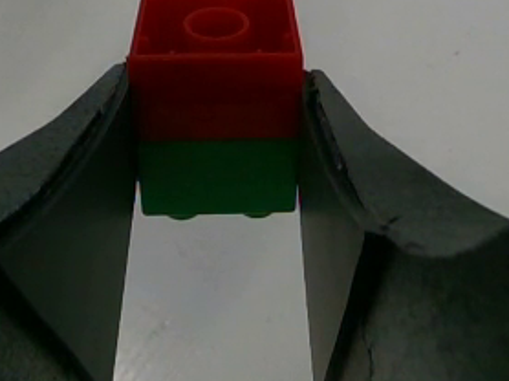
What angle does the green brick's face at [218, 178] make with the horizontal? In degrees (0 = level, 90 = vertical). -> 46°
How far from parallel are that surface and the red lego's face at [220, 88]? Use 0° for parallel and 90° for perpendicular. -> 2°
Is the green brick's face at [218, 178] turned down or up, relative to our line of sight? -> down
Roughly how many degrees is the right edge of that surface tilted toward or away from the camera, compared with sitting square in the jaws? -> away by 2°
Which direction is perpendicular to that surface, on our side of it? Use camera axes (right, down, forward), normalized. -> x=0.03, y=0.69, z=-0.72
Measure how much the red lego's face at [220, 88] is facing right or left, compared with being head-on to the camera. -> right by 1°
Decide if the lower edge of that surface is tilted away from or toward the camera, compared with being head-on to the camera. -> away
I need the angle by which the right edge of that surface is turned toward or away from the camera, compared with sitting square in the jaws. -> away by 3°
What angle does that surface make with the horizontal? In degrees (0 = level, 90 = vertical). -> 44°
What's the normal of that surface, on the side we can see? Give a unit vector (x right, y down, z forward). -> x=0.05, y=0.67, z=-0.74
